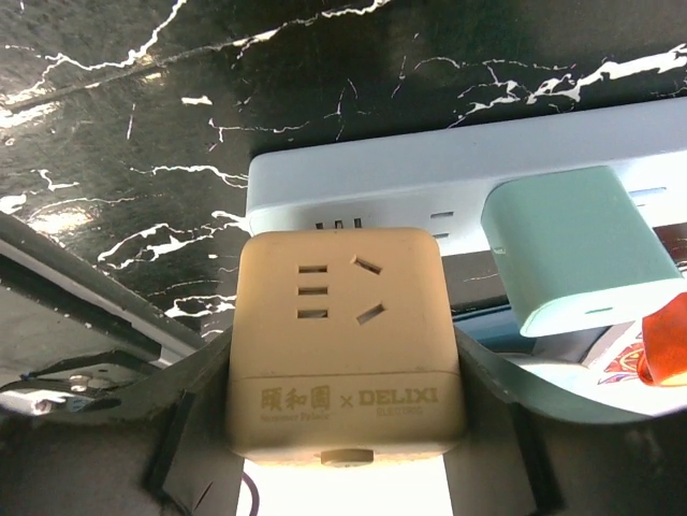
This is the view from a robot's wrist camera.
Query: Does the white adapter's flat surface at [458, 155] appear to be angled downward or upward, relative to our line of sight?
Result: Upward
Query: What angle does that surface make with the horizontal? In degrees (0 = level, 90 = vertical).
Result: 89°
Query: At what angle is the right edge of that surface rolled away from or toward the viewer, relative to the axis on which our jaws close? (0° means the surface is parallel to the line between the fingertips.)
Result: 4° toward the viewer
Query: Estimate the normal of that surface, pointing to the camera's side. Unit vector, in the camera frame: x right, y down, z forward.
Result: (-0.09, -0.51, -0.86)
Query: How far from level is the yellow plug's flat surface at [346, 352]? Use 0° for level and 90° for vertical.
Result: 86°
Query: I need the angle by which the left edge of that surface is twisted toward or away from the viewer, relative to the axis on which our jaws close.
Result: 0°
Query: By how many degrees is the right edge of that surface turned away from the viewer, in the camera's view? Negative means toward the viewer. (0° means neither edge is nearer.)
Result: 0
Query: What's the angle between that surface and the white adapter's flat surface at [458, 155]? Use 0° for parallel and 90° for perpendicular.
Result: 5°
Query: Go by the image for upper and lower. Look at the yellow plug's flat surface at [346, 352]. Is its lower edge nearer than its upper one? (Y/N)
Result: Y
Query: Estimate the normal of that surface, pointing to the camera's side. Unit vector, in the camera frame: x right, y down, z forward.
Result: (-0.01, -0.47, -0.88)
